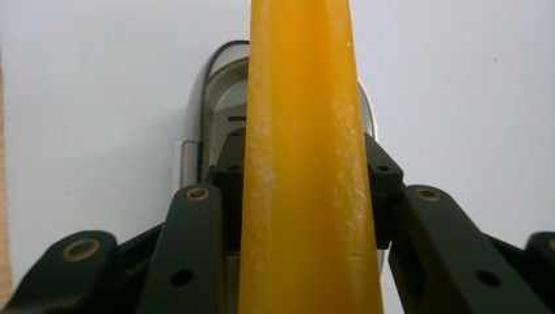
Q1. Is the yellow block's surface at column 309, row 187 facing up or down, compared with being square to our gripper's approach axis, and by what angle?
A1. 31 degrees up

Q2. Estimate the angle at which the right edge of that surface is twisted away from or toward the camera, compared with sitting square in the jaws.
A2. 1 degree toward

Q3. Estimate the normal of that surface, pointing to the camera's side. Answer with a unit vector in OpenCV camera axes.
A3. (-0.02, -0.23, -0.97)

